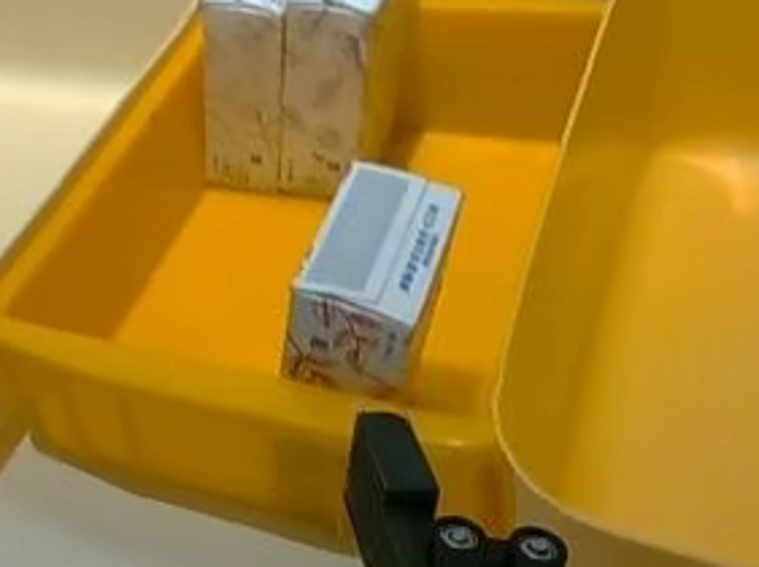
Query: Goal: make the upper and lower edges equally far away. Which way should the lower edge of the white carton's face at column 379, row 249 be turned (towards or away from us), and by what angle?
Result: Turn it away from us by 45°.
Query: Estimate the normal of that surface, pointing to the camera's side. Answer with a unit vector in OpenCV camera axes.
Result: x=0.16, y=-0.68, z=-0.72
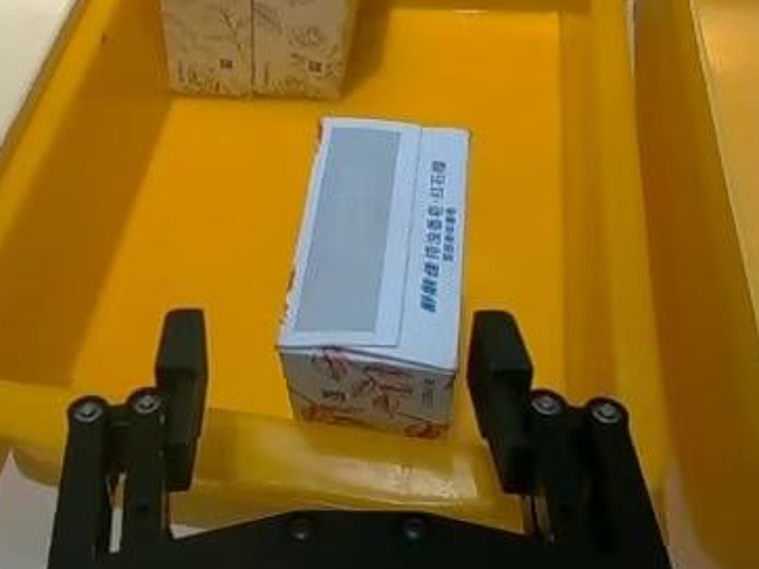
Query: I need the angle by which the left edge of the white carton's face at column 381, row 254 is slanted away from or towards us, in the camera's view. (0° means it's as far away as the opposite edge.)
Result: 0°.
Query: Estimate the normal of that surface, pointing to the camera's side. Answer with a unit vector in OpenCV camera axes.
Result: x=-0.01, y=-0.49, z=-0.87
